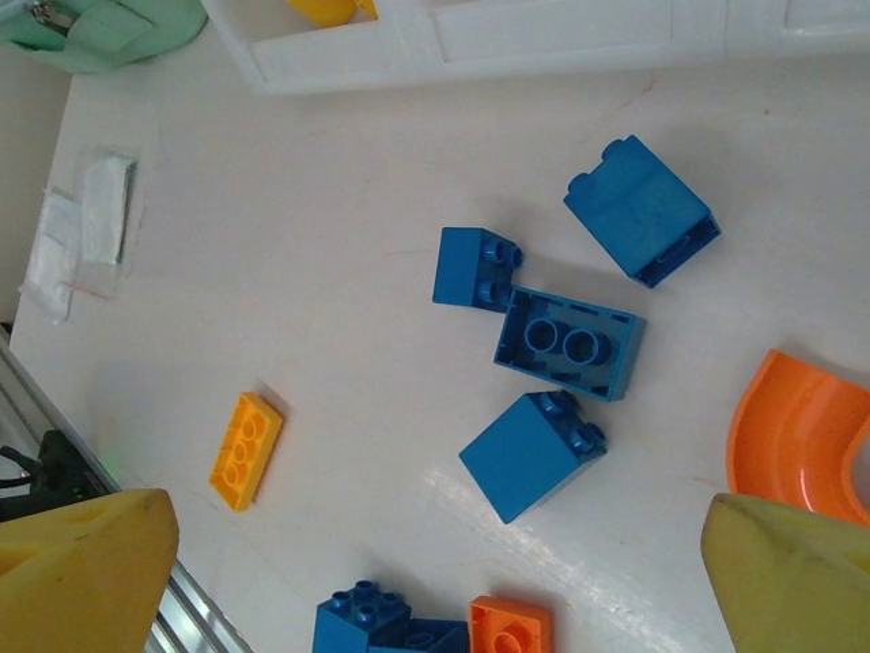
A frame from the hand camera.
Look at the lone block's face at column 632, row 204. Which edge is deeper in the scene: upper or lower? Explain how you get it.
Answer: Normal (right, down, forward): [-0.55, -0.07, -0.83]
Result: the upper edge
